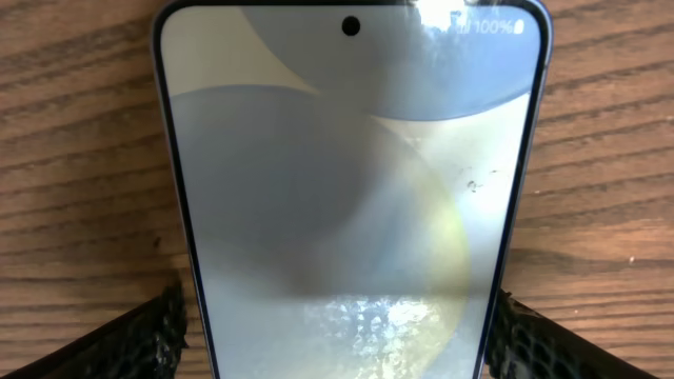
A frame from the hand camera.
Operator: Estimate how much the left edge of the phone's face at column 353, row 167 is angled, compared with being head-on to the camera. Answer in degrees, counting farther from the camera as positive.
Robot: -4
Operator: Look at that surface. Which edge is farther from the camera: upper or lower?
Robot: Lower
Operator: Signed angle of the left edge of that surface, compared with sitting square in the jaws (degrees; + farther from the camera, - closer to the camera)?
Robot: -1
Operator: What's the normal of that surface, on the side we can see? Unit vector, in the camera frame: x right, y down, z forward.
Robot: x=0.02, y=0.37, z=-0.93
